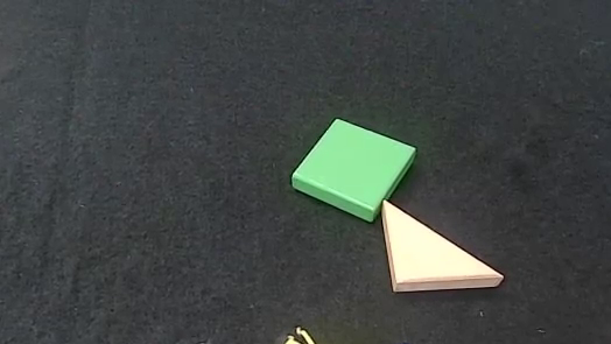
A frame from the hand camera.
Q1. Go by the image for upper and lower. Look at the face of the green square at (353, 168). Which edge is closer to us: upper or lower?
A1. The lower edge.

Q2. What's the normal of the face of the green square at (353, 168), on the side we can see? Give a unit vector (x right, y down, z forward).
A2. x=-0.02, y=-0.64, z=-0.76

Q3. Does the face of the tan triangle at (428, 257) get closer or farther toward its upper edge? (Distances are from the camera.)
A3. Farther.

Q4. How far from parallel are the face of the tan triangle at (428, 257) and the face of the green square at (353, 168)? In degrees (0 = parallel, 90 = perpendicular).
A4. 2°.

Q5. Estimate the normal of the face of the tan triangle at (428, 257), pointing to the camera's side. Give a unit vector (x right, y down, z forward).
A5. x=0.00, y=-0.62, z=-0.78

